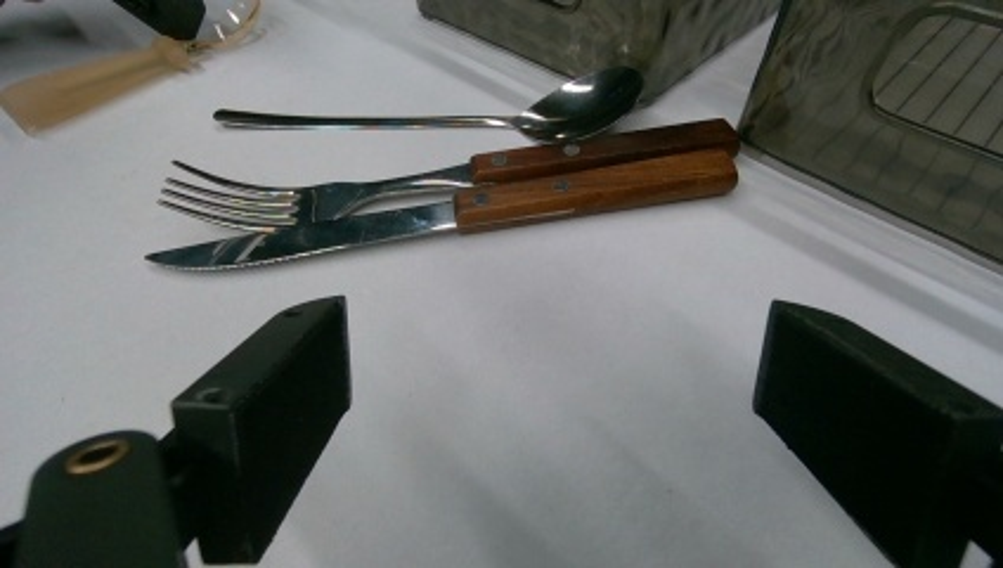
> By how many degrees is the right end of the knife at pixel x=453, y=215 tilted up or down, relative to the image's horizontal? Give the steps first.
Ends: right x=736, y=167; left x=150, y=269
Result: 10 deg up.
